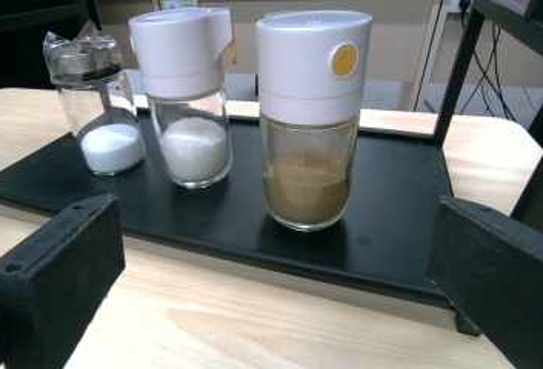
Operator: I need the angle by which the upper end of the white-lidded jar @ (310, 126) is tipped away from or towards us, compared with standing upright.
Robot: towards us by 1°
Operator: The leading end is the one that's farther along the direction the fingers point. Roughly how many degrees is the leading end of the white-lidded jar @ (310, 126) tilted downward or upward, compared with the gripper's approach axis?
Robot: downward by 73°
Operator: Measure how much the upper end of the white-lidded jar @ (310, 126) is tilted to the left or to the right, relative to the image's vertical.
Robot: to the right by 2°
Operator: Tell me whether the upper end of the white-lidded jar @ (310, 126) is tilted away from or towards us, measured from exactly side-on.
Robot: towards us
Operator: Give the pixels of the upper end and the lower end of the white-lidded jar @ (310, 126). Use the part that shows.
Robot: (313, 10) and (307, 230)
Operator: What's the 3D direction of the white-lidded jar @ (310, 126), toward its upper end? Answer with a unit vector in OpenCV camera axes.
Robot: [-0.04, -0.82, -0.57]
